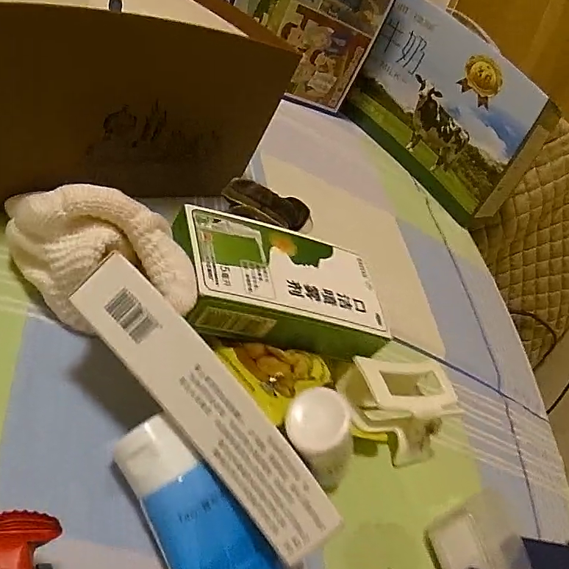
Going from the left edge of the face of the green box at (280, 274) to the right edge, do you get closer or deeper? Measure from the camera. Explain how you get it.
Normal (right, down, forward): [0.51, -0.57, -0.64]
Result: deeper
